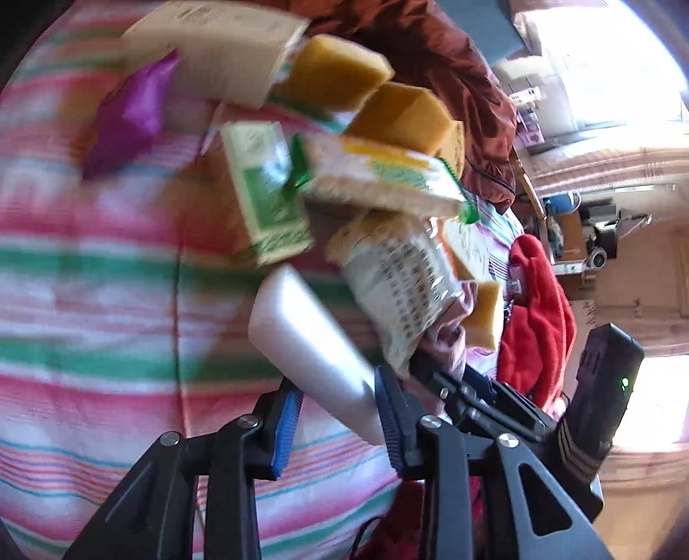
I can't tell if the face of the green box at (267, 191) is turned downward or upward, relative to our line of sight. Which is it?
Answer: upward
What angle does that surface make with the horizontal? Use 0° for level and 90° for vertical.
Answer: 3 degrees
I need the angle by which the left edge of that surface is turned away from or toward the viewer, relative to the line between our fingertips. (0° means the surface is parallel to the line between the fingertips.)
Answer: 34 degrees toward the viewer
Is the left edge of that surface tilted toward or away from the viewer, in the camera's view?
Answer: toward the viewer
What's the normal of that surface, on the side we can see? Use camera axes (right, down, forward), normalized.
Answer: x=0.59, y=-0.09, z=-0.80
